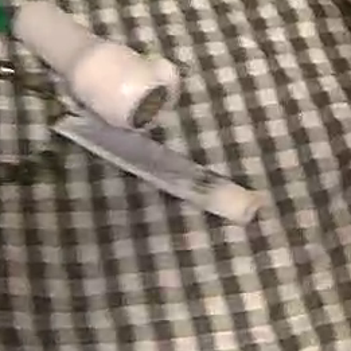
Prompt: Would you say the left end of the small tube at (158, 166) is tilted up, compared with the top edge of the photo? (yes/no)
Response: yes

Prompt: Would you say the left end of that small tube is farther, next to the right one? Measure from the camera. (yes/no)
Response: yes

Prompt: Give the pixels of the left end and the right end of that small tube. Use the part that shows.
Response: (61, 115) and (258, 211)

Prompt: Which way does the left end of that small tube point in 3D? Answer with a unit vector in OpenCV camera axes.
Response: x=-0.82, y=-0.42, z=0.39

